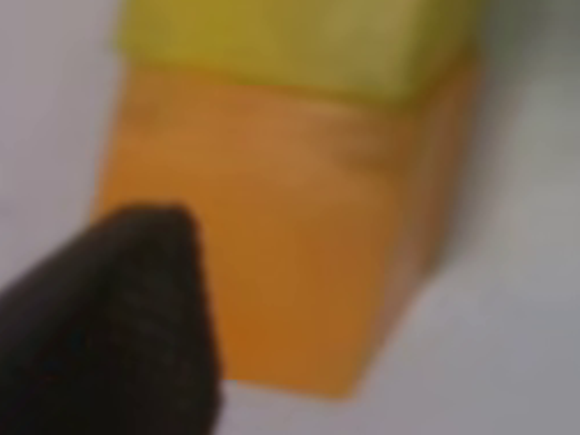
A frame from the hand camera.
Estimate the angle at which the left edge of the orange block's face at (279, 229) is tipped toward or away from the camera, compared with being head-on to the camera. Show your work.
Normal (right, down, forward): [-0.27, 0.25, -0.93]
Result: Away by 17 deg

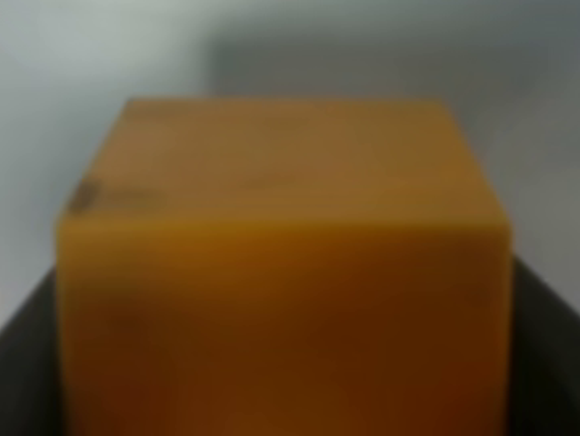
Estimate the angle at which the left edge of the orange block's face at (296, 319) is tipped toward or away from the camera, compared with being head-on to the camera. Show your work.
Normal (right, down, forward): [0.03, 0.36, -0.93]
Result: Toward by 2 deg

